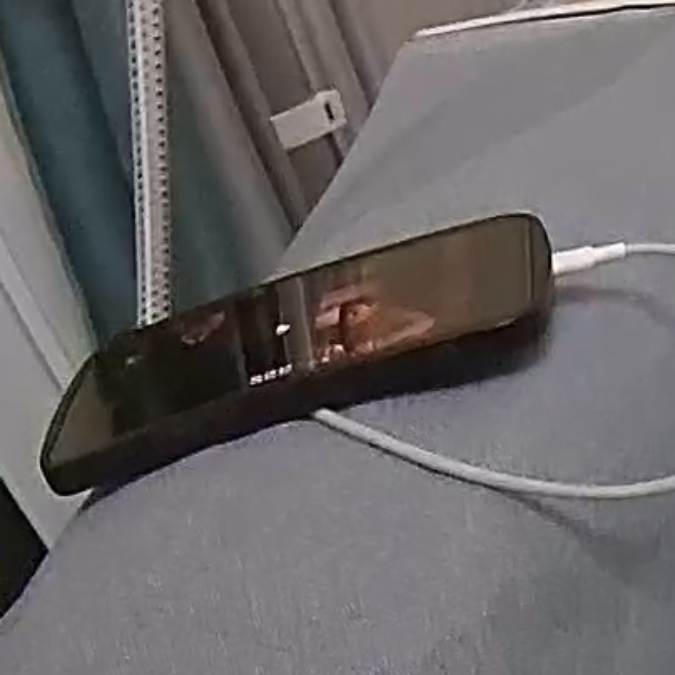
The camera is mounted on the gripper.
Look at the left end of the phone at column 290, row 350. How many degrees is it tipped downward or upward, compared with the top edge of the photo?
18° down
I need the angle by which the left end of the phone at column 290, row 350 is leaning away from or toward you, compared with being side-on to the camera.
15° away
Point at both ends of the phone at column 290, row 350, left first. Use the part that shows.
column 35, row 446 and column 555, row 274
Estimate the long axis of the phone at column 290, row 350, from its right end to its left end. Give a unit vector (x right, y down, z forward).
(-0.95, 0.25, 0.21)
